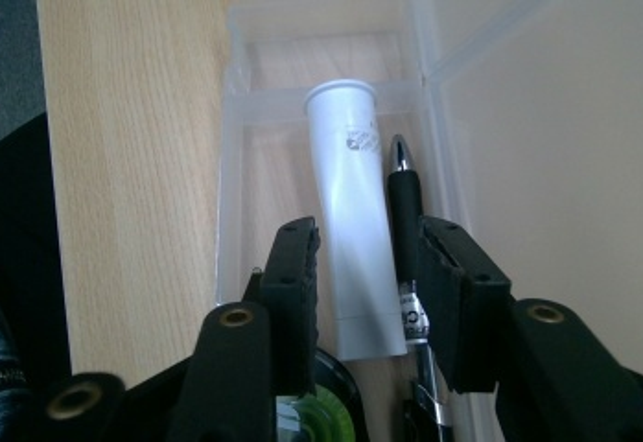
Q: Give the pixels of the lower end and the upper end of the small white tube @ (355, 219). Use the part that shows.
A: (371, 357) and (339, 80)
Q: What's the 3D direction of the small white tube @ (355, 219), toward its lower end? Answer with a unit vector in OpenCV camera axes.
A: x=0.09, y=0.97, z=-0.24
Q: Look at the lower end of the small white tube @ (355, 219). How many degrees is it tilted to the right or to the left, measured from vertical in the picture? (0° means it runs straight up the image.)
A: 7 degrees right
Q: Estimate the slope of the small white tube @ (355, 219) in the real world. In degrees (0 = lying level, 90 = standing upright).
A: 4 degrees
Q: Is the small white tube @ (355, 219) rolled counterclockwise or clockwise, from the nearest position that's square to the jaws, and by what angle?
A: 7 degrees CCW
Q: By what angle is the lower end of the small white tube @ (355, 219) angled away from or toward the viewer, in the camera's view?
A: 15 degrees toward
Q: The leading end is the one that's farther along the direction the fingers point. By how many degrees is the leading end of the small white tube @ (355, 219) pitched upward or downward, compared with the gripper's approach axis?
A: 58 degrees up
